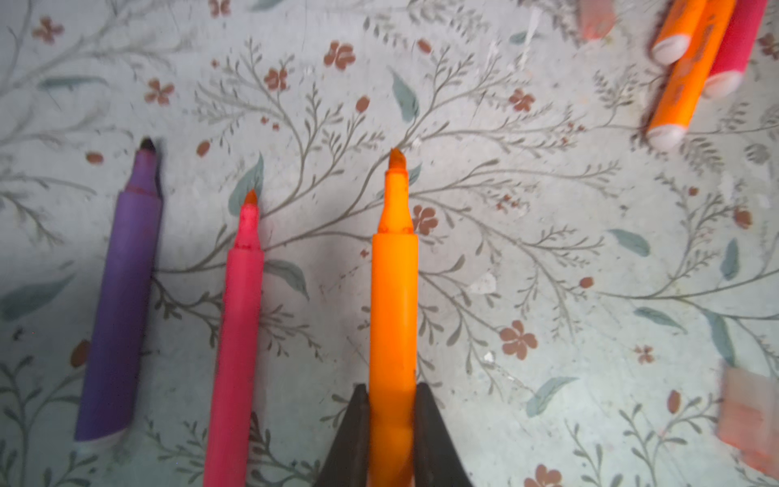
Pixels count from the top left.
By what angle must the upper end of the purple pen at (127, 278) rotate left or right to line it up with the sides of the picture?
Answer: Turn it 9° left
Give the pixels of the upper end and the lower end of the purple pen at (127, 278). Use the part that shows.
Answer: (148, 138) and (102, 440)
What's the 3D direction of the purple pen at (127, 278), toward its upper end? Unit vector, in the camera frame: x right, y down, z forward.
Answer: x=0.03, y=-0.99, z=0.14
